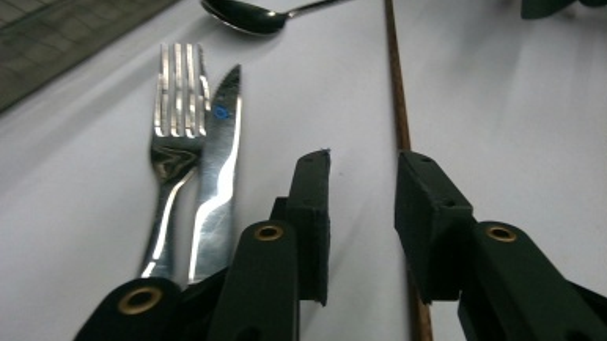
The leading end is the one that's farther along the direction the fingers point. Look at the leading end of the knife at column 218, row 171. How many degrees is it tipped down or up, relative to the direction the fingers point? up by 41 degrees
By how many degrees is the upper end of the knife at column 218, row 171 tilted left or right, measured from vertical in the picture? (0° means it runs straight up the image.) right by 7 degrees
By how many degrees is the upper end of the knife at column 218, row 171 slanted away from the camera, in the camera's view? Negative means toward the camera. 32
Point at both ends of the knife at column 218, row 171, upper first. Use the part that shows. column 231, row 63 and column 205, row 283
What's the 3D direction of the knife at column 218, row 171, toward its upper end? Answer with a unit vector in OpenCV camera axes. x=-0.03, y=-0.87, z=0.49
